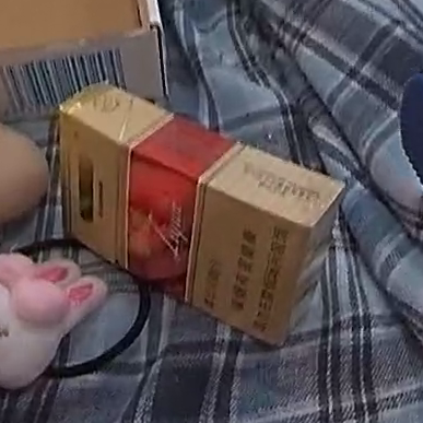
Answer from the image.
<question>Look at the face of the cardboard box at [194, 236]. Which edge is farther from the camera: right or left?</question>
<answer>the left edge</answer>
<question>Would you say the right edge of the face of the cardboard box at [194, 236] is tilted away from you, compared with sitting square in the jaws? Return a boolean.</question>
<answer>false</answer>
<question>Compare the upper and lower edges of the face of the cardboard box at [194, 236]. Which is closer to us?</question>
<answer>the upper edge</answer>
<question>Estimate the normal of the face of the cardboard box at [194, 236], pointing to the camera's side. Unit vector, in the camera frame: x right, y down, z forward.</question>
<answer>(-0.53, 0.54, -0.65)</answer>
